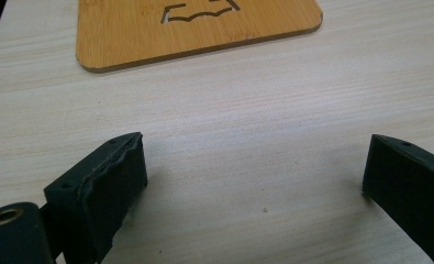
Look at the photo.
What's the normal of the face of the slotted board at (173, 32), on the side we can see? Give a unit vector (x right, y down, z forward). (-0.06, -0.47, -0.88)
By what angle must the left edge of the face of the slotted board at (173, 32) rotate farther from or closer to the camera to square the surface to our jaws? 0°
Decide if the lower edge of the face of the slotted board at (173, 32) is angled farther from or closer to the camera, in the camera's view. closer
